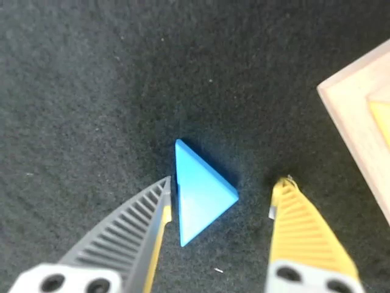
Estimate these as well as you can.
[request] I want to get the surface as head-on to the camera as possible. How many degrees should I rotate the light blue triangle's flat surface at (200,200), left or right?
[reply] Turn it 5° right
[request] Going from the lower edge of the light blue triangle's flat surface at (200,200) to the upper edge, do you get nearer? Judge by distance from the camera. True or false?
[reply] True
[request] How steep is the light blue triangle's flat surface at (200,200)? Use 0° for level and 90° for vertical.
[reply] 8°
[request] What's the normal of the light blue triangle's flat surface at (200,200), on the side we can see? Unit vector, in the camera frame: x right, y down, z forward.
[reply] [-0.10, 0.26, -0.96]
